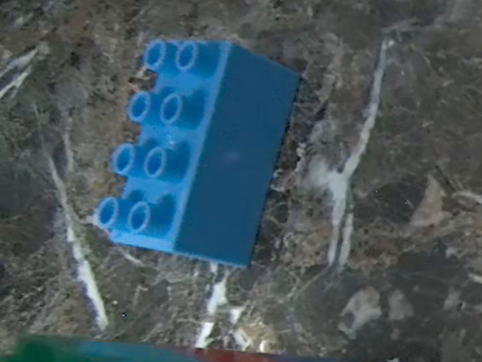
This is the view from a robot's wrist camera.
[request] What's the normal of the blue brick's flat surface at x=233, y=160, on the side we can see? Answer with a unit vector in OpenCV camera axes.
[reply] (0.50, 0.05, -0.87)
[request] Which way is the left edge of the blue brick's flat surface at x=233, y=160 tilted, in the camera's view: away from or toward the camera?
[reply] toward
